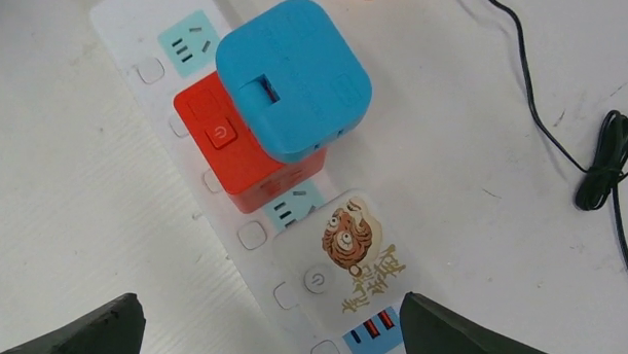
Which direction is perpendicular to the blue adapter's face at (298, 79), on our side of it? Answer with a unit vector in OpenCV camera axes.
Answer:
x=0.04, y=-0.21, z=-0.98
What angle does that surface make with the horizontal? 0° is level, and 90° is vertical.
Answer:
2°
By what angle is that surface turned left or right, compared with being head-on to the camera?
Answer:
0°
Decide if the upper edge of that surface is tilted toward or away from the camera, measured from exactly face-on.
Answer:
away from the camera
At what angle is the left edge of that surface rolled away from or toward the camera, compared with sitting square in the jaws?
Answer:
2° away from the camera
